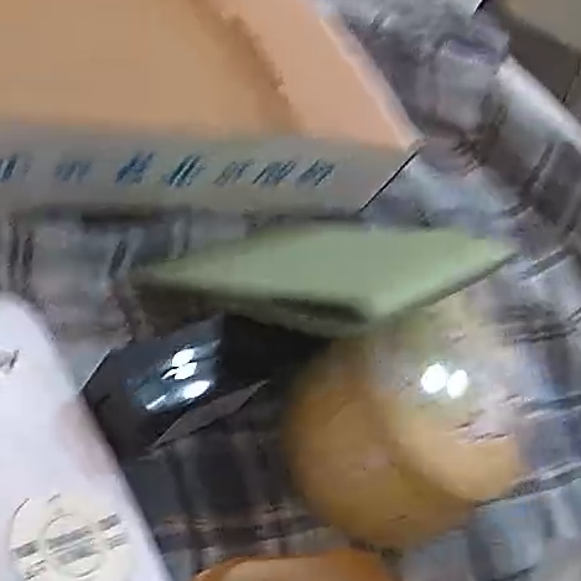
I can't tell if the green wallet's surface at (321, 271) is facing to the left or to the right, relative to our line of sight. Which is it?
To the left
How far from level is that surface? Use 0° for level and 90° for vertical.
53°
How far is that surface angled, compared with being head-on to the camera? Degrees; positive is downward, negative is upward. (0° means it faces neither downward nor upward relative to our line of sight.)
-75
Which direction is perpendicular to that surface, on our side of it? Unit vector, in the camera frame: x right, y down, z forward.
x=-0.13, y=-0.96, z=-0.27
